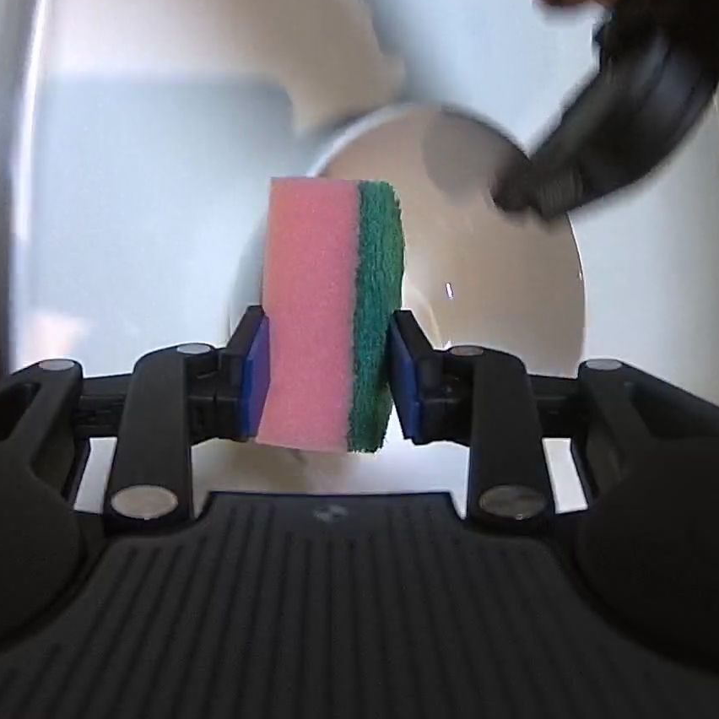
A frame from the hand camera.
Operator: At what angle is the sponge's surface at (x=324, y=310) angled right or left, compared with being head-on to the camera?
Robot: Left by 9°
